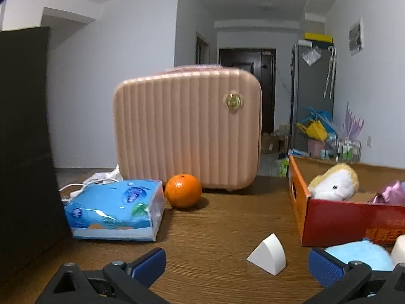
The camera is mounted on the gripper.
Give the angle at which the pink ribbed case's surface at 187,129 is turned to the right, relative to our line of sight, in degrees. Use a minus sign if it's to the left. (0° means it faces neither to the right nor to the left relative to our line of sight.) -18
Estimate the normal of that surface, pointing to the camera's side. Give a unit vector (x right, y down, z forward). x=-0.24, y=0.21, z=-0.95
